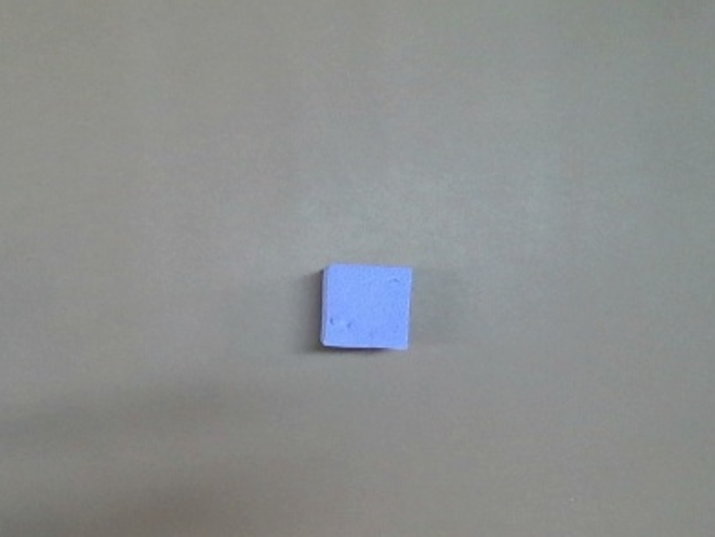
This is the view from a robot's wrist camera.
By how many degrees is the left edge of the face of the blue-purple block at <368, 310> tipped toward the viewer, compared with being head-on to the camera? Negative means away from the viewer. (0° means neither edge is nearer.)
7

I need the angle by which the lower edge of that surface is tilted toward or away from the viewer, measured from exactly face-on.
0°

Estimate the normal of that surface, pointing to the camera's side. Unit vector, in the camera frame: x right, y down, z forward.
(0.11, -0.06, -0.99)

